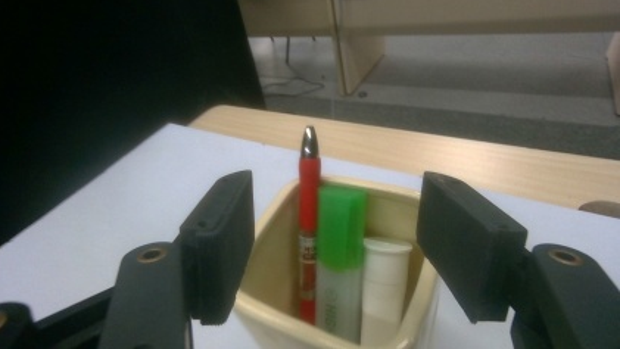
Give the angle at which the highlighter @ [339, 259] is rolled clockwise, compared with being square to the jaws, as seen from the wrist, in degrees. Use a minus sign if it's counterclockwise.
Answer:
2
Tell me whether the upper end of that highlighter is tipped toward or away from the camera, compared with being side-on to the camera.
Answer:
toward the camera
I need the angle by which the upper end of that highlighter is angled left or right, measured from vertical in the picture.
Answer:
right by 3°
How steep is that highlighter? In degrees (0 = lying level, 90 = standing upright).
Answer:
55°
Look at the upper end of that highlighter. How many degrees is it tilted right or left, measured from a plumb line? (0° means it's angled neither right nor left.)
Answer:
right by 18°
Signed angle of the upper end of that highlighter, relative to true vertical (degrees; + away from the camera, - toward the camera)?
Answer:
33
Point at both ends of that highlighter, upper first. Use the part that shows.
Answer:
[343, 186] and [335, 341]
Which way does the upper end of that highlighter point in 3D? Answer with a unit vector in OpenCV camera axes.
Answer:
[0.03, -0.99, -0.14]
